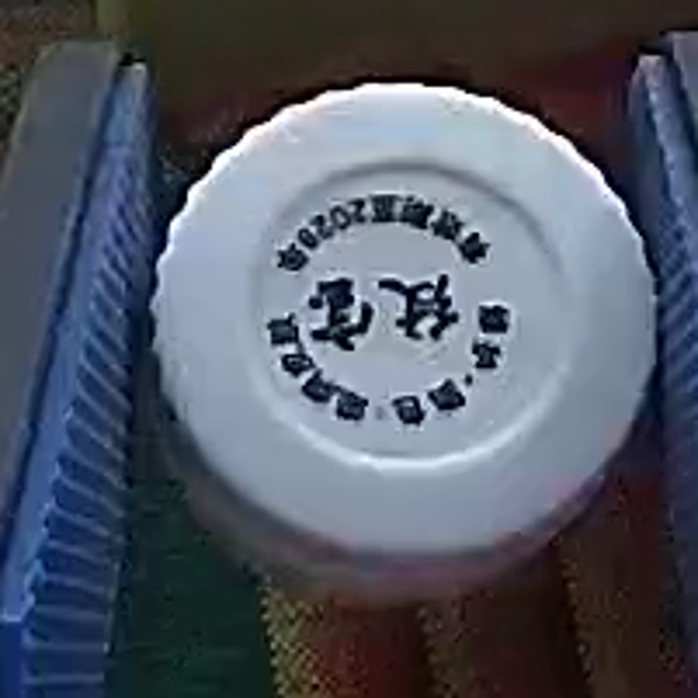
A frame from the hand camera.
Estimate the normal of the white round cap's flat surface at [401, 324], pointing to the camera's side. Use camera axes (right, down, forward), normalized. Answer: [0.03, -0.20, -0.98]
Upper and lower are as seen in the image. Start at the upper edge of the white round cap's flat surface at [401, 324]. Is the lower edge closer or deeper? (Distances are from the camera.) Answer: closer
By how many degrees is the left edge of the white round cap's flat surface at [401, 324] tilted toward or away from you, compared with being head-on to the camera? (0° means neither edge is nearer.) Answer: toward by 3°
